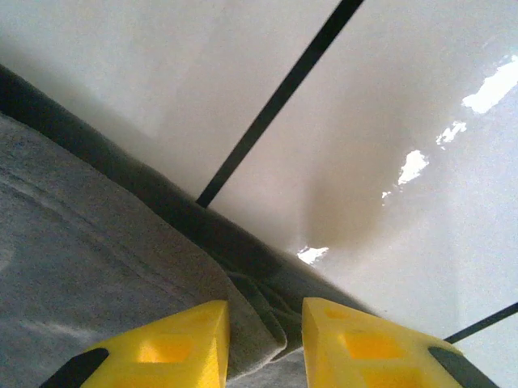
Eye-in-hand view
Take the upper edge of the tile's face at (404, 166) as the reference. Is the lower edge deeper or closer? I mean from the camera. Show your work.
Normal (right, down, forward): [-0.16, 0.50, -0.85]
Result: deeper
